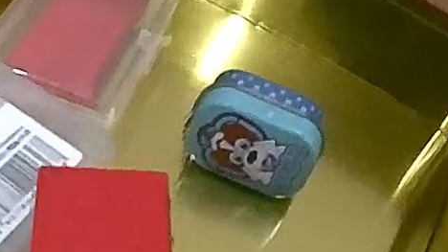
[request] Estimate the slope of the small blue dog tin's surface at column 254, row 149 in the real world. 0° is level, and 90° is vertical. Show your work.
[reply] Normal (right, down, forward): x=-0.26, y=0.58, z=-0.77
Up: x=0.16, y=-0.58, z=-0.80
Result: 76°
